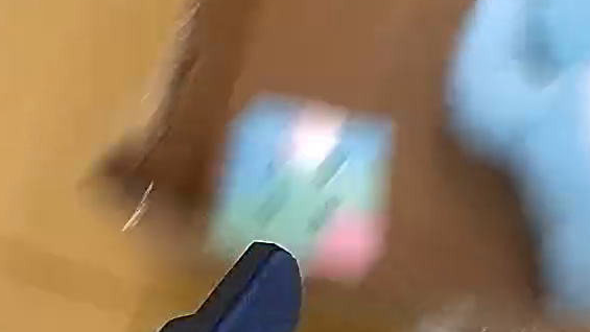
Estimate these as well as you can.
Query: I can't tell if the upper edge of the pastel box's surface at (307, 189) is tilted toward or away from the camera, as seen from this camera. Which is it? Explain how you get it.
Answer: Normal (right, down, forward): [0.09, -0.46, -0.88]
Result: away from the camera
